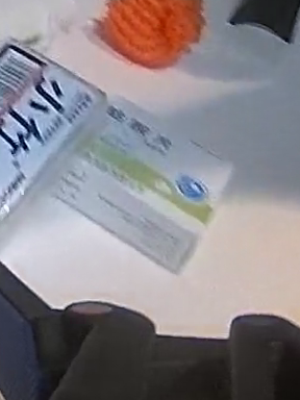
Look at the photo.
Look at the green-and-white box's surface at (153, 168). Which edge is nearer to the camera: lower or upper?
The lower edge.

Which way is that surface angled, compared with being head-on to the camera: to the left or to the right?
To the right.

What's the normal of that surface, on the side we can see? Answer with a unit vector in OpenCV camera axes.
[0.42, -0.70, -0.58]

